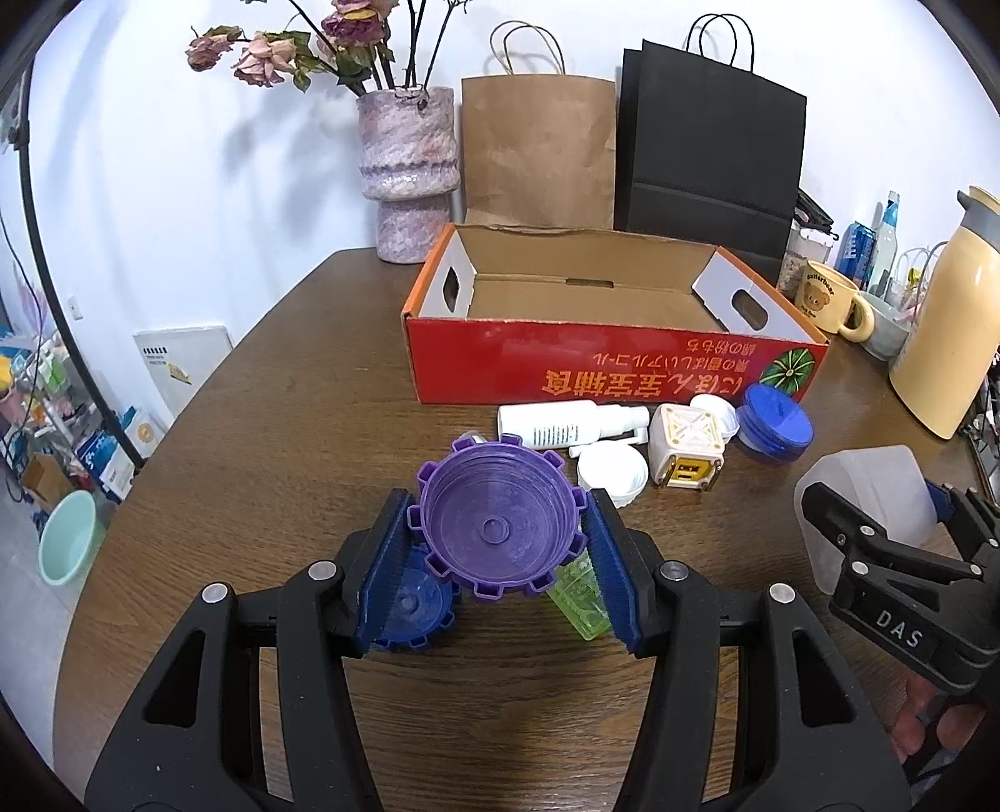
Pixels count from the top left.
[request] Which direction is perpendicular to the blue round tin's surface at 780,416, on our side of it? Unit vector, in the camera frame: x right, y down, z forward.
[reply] [0.12, -0.71, -0.69]
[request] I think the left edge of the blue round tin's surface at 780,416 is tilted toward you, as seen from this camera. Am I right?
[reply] yes
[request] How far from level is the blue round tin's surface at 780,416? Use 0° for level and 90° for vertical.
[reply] 7 degrees
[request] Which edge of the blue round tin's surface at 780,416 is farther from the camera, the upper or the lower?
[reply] the upper edge
